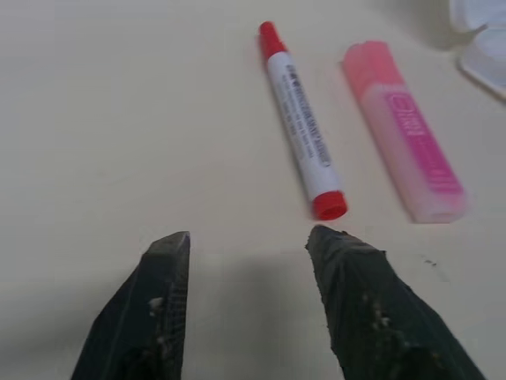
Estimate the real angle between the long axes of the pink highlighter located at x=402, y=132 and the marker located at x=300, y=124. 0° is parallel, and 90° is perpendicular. 3°
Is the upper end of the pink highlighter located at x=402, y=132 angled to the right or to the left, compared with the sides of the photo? left
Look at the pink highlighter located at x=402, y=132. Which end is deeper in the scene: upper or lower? upper
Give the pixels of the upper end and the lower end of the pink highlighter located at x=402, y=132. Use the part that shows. x=359, y=41 and x=444, y=224
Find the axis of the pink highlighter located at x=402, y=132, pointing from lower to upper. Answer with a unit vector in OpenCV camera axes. [-0.14, -0.84, 0.53]
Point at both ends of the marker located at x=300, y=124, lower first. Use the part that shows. x=335, y=218 and x=263, y=23
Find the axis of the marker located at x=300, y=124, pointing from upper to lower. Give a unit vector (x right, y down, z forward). [0.20, 0.82, -0.54]
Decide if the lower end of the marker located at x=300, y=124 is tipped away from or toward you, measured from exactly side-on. toward
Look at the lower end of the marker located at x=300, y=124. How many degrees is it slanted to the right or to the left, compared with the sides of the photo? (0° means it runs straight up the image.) right by 20°
